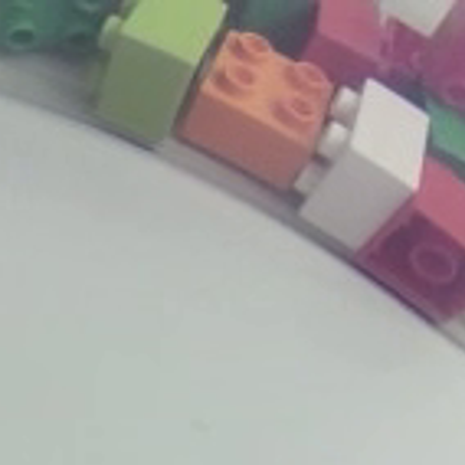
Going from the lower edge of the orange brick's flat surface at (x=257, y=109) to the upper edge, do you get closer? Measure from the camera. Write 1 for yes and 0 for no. 1
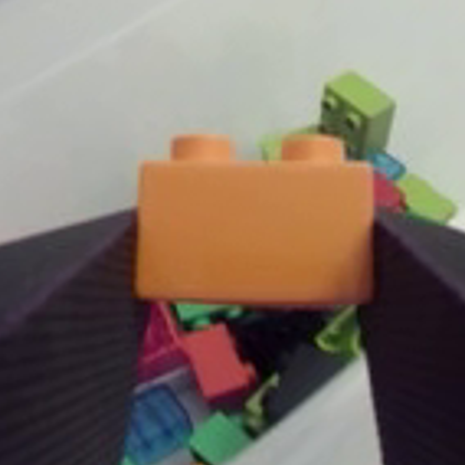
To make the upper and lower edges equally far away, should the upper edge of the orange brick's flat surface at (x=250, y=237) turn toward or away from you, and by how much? Turn it 2 degrees away from me
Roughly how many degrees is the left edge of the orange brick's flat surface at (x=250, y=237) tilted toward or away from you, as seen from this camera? 1 degree away from me
